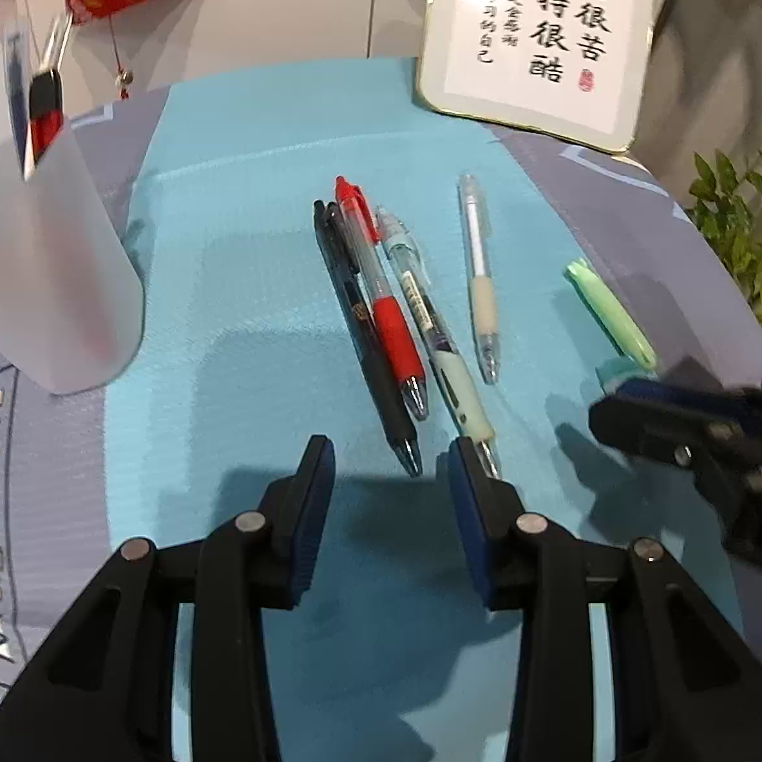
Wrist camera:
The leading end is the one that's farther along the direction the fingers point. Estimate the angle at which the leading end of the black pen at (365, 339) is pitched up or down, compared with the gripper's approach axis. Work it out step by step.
Ends: upper (317, 200); lower (416, 477)
Axis, lower to upper (right, down, forward): x=-0.31, y=-0.86, z=0.40
Fingers: x=0.03, y=-0.34, z=0.94
Result: 46° up
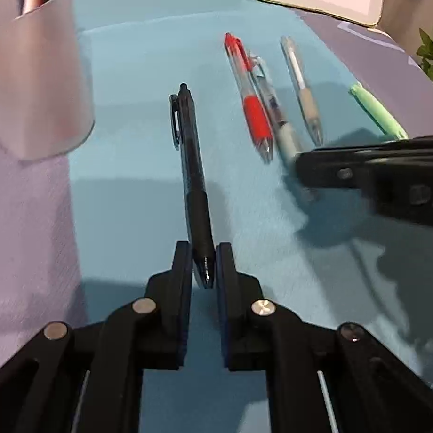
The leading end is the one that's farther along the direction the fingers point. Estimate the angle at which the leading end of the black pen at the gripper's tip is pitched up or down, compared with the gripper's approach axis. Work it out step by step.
Ends: upper (179, 84); lower (209, 288)
Axis, lower to upper (right, down, forward): x=-0.16, y=-0.85, z=0.50
Fingers: x=-0.04, y=-0.39, z=0.92
Result: 37° up
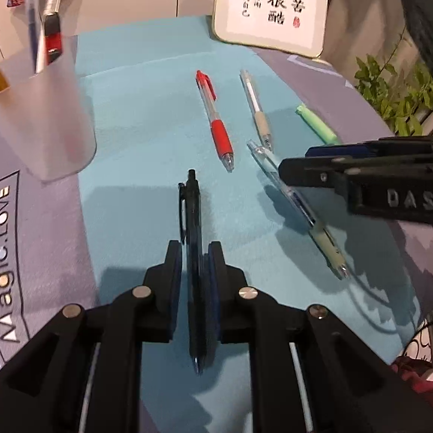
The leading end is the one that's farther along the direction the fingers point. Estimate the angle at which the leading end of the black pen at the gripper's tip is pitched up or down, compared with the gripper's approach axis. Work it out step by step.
Ends: upper (187, 169); lower (201, 374)
Axis, lower to upper (right, down, forward): x=-0.11, y=-0.91, z=0.40
Fingers: x=-0.09, y=-0.37, z=0.92
Result: 44° up
